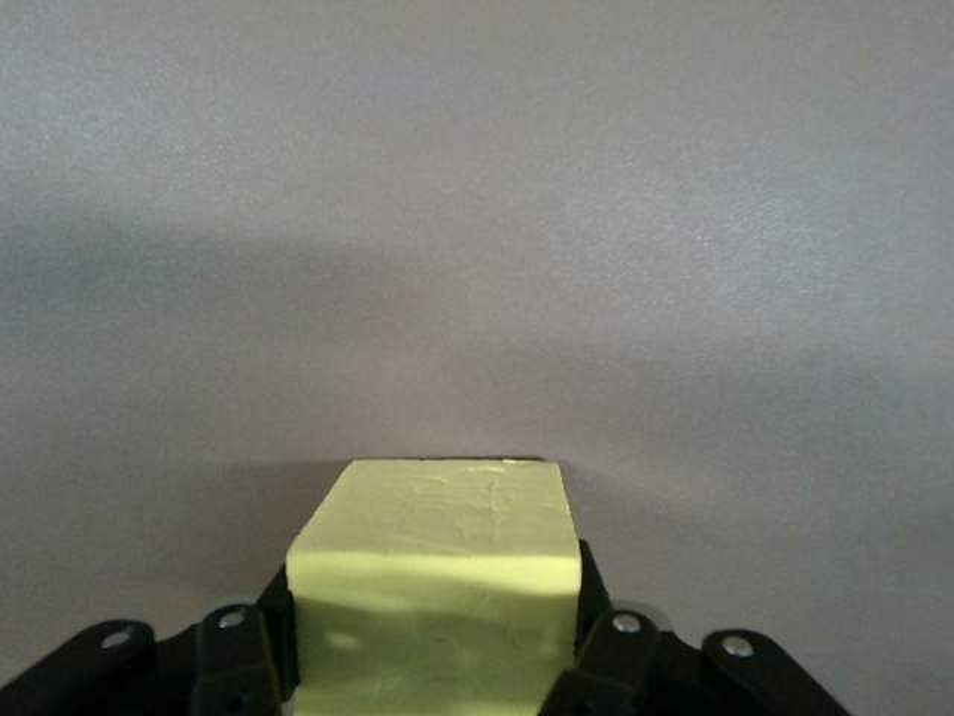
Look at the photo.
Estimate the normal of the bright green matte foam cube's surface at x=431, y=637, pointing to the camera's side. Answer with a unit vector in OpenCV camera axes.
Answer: x=-0.05, y=0.16, z=-0.99
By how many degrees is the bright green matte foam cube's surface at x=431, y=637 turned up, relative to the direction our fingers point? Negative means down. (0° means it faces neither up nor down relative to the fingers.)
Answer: -5
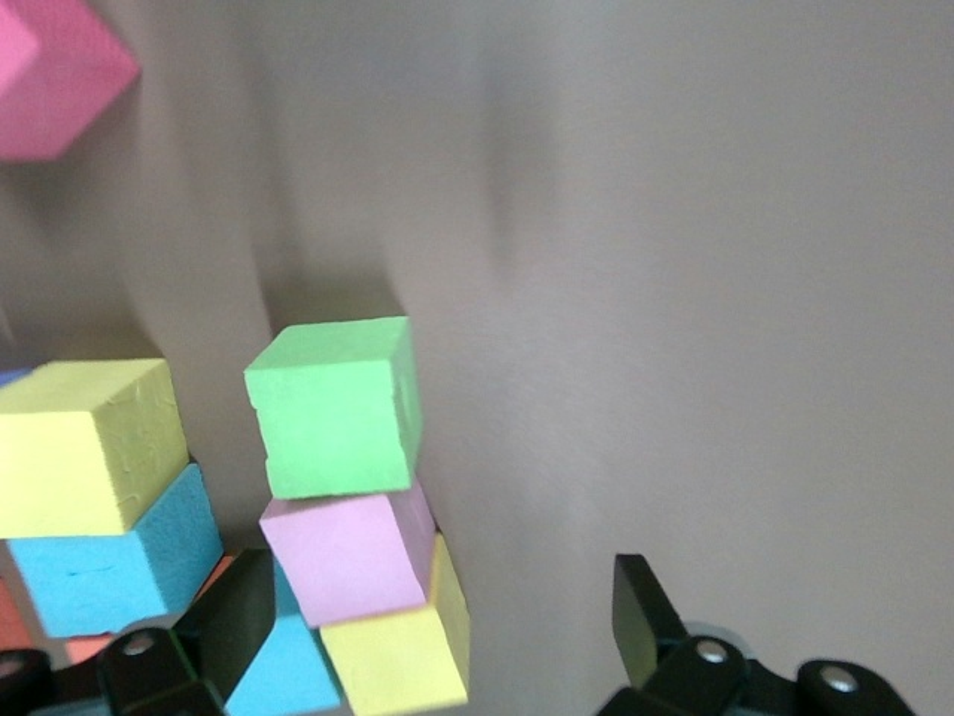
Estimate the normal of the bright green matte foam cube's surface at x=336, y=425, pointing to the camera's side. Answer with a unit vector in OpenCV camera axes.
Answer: x=0.01, y=0.27, z=-0.96
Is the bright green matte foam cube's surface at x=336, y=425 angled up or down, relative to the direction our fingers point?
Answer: down
